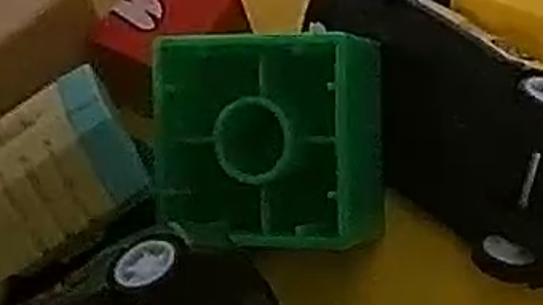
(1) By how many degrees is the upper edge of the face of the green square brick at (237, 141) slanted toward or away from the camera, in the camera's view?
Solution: 2° toward.
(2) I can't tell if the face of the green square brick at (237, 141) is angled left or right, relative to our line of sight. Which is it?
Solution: Left.
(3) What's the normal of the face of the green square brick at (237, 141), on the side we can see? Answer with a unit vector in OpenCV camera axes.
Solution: [-0.30, 0.04, -0.95]
